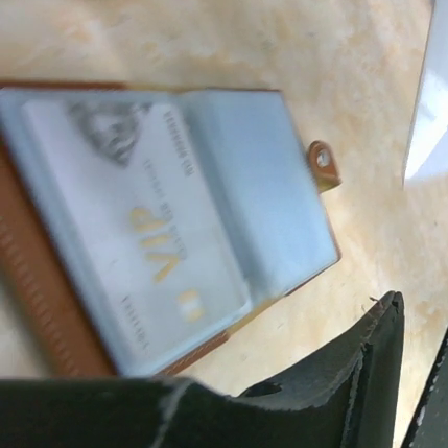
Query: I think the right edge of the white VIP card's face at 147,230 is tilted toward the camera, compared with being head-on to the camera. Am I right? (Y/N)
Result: N
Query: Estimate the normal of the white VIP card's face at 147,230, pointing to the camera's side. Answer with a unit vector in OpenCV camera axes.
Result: x=0.69, y=-0.19, z=-0.70
